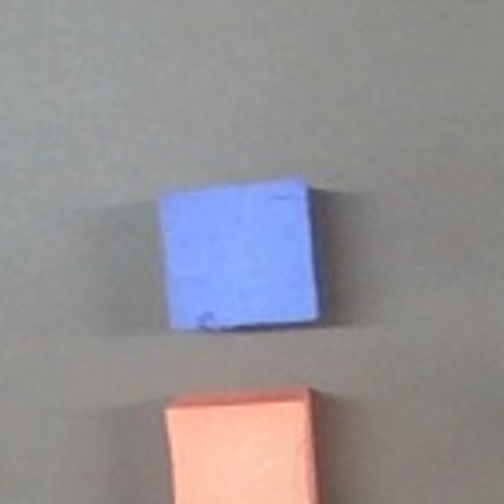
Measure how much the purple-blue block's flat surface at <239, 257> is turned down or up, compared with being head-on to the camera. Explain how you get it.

Normal (right, down, forward): [0.01, -0.06, -1.00]
Result: Up by 3 deg

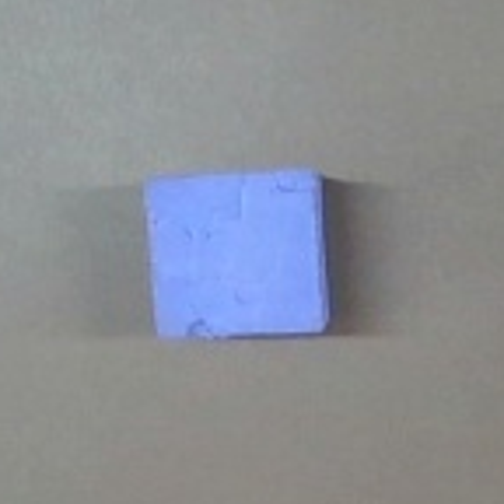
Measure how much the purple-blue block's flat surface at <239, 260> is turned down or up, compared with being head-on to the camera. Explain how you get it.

Normal (right, down, forward): [-0.02, -0.03, -1.00]
Result: Up by 1 deg

